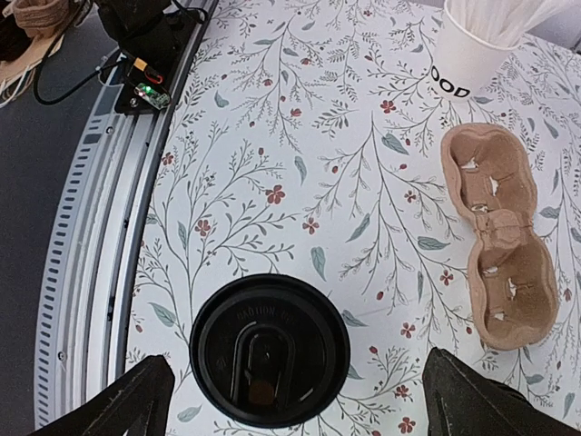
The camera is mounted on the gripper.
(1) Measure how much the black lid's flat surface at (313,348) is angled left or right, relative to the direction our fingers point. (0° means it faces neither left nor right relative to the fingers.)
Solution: 5 degrees left
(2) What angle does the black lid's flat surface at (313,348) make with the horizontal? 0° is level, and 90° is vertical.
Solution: 4 degrees
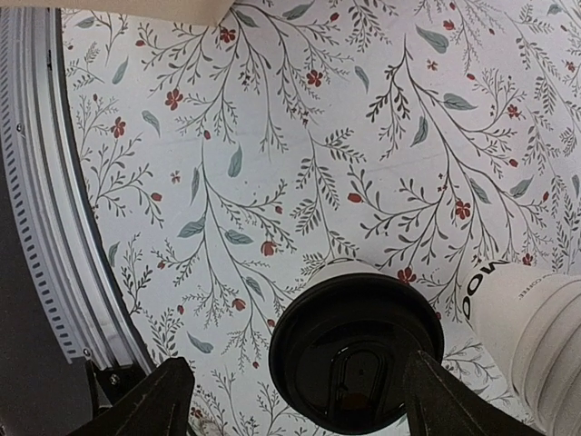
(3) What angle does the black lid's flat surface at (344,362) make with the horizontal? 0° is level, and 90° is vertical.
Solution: 3 degrees
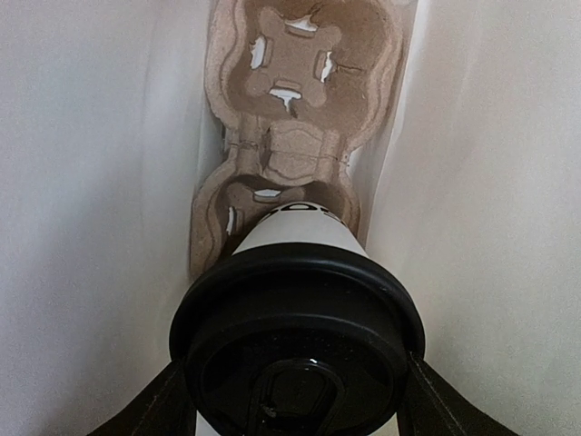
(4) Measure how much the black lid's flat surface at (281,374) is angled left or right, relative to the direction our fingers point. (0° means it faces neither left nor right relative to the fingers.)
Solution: 1 degree left
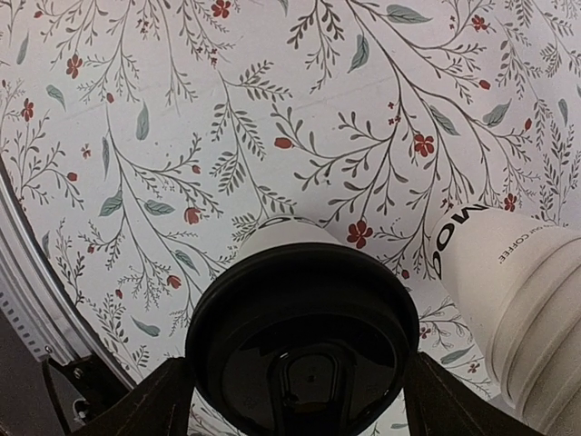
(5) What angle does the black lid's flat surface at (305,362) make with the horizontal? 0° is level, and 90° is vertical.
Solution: 6 degrees
